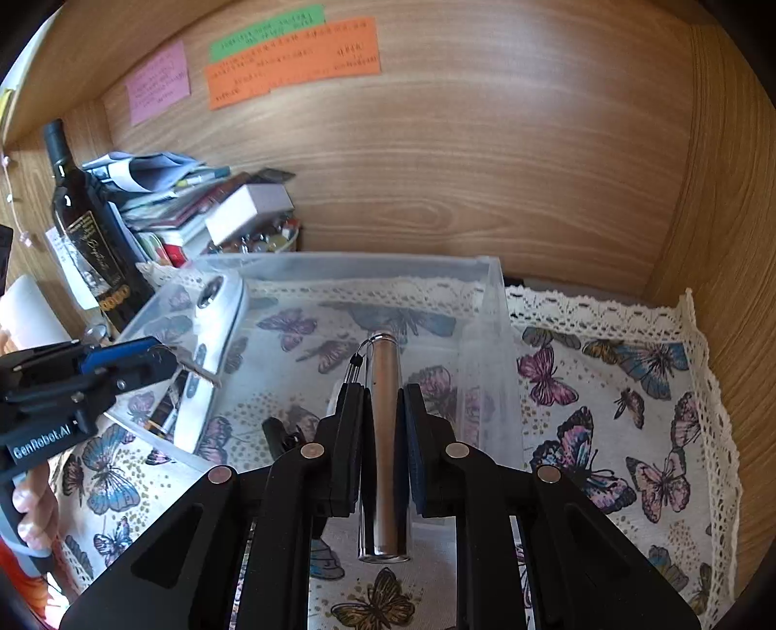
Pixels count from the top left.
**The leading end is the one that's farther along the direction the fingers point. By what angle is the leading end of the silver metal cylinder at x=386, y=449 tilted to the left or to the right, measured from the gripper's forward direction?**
left by 1 degree

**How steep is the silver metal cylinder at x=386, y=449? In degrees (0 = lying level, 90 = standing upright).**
3 degrees

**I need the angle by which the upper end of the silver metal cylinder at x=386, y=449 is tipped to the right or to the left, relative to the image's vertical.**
left by 2 degrees

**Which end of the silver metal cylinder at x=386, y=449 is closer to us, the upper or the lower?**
lower

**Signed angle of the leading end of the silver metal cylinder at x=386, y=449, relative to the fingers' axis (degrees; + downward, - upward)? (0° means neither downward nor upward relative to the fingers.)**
-26

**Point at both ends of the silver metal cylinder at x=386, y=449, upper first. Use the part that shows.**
x=382, y=333 and x=389, y=562

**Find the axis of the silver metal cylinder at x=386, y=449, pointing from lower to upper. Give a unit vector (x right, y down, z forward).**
(-0.04, -0.64, 0.77)

